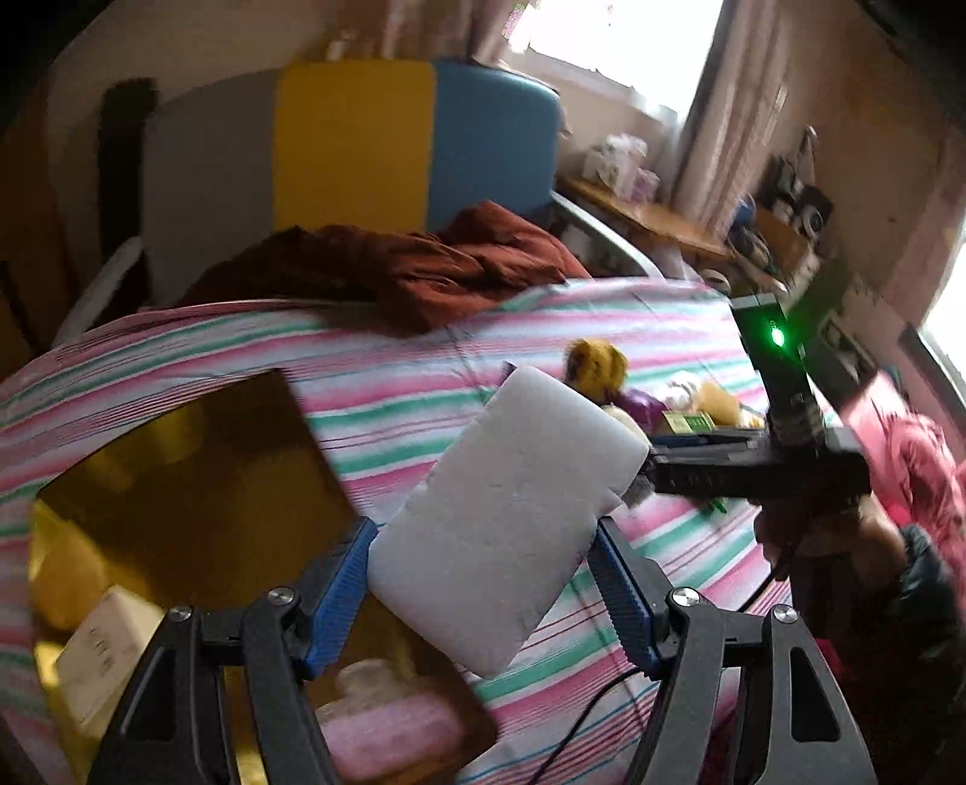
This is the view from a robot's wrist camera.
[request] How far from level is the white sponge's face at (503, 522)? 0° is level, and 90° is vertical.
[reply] 23°
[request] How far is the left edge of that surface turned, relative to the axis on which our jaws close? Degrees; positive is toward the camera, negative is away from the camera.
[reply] -3
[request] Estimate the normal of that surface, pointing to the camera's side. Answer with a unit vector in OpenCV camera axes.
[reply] x=-0.03, y=-0.41, z=-0.91
